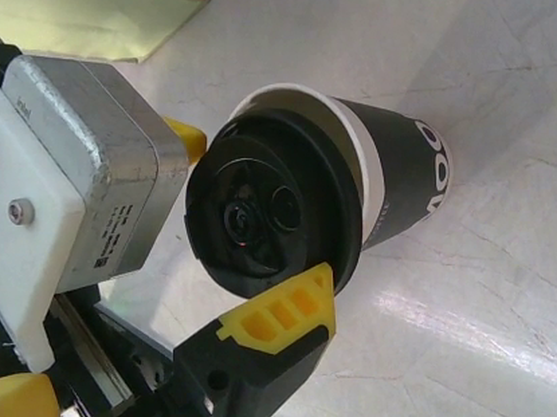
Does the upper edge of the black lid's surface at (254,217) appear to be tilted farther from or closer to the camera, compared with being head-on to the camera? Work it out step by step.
Normal (right, down, forward): [-0.60, 0.21, -0.77]
Result: Closer
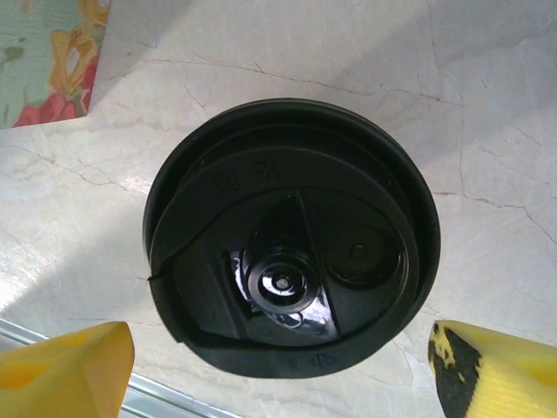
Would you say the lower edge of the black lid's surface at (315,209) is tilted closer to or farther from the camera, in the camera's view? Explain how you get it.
Normal (right, down, forward): [-0.08, 0.31, -0.95]
Result: Farther
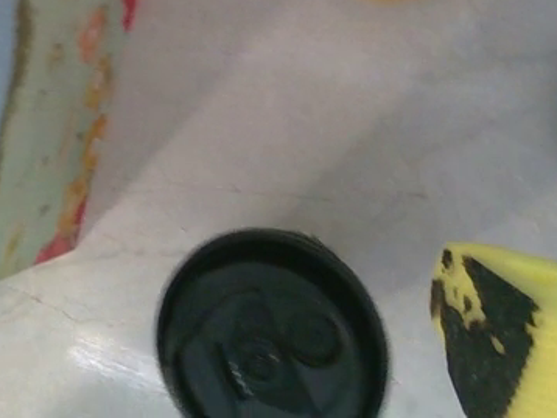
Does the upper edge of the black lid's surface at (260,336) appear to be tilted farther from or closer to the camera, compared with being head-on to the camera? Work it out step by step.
Normal (right, down, forward): [-0.08, 0.08, -0.99]
Result: Closer
